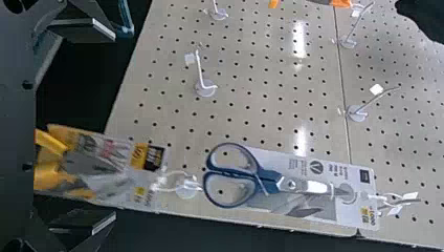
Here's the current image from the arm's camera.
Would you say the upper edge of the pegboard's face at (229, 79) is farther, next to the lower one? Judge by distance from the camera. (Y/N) Y
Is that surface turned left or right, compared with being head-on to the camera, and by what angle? Right by 11 degrees
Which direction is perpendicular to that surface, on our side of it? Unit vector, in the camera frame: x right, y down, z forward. [0.13, -0.38, -0.92]
